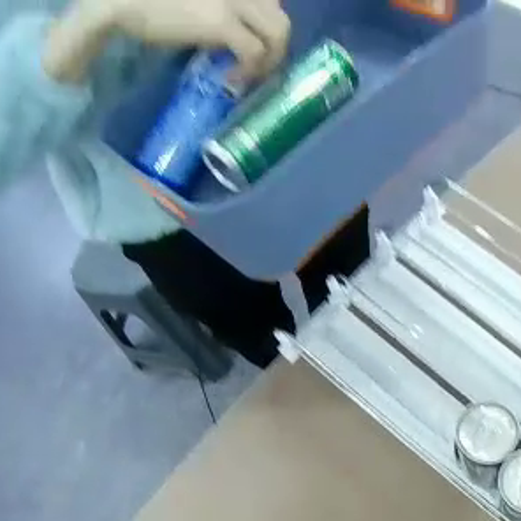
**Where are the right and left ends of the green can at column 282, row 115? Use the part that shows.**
column 352, row 58 and column 215, row 176

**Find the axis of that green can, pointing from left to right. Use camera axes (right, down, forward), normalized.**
[0.68, -0.70, 0.19]

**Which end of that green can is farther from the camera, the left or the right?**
Right

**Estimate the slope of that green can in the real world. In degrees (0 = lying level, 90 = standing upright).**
1°

